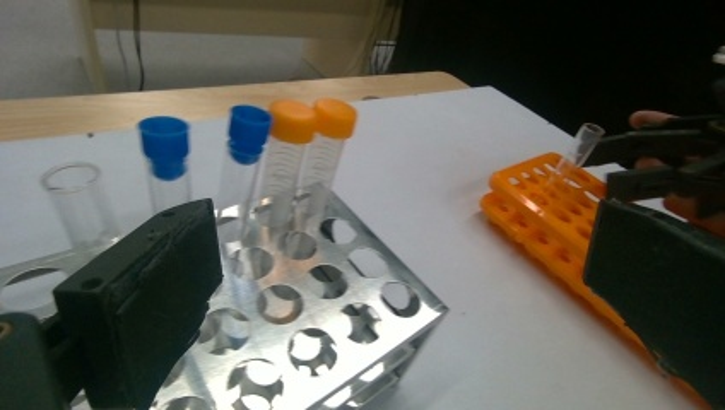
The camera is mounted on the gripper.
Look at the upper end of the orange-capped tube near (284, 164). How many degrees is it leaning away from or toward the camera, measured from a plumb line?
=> Away by 4°
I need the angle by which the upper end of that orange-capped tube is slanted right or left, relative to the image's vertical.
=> Right by 10°
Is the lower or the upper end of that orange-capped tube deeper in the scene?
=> Lower
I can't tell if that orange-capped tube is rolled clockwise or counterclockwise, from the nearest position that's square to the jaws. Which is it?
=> Clockwise
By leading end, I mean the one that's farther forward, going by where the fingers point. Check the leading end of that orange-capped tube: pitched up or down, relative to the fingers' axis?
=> Down
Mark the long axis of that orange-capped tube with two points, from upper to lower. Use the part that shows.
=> (296, 101) and (273, 226)
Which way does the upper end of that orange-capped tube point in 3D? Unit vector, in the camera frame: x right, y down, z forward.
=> x=0.27, y=-0.77, z=-0.58
